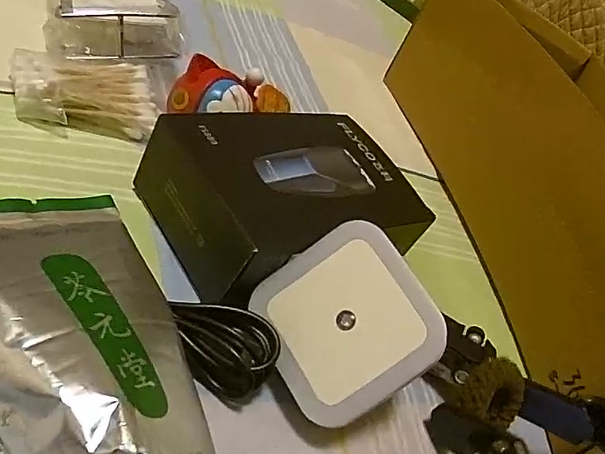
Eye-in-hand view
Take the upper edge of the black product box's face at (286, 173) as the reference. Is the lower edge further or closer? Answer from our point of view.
Closer
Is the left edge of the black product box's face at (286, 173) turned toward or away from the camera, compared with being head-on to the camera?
Toward the camera
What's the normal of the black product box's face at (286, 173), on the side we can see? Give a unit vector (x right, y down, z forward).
[0.48, -0.64, -0.60]
